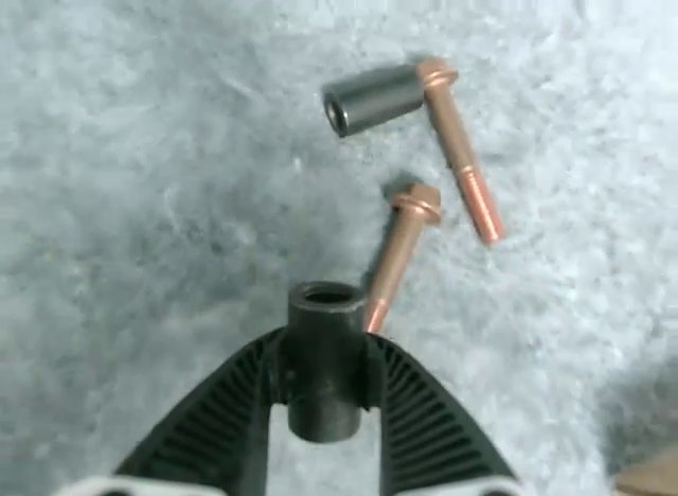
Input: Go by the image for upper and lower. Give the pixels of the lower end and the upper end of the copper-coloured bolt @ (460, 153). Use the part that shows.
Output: (493, 241) and (425, 59)
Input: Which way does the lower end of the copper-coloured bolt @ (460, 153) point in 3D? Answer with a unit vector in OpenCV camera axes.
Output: [0.33, 0.94, -0.12]
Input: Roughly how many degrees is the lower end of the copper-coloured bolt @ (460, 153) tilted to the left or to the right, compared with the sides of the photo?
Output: To the right by 21 degrees.
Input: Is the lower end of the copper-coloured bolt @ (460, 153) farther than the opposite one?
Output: Nope.
